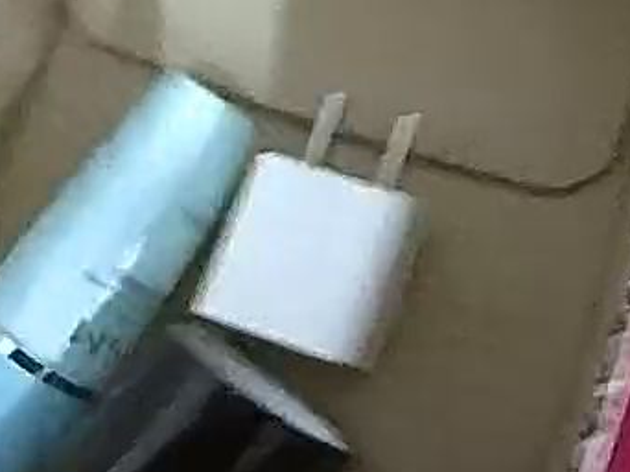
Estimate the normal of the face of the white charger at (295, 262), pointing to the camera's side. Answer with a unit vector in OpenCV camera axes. (-0.17, -0.16, -0.97)
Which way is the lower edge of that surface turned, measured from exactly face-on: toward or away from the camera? Toward
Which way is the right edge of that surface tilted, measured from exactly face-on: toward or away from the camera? Toward
